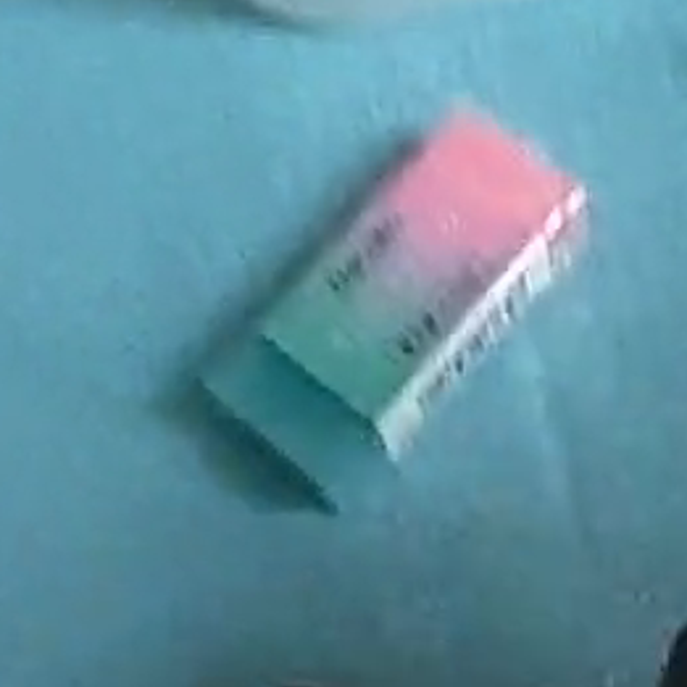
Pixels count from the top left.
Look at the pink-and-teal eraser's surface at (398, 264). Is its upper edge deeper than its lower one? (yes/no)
yes
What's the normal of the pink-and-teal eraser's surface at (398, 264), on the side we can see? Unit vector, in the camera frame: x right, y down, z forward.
(-0.13, -0.43, -0.89)
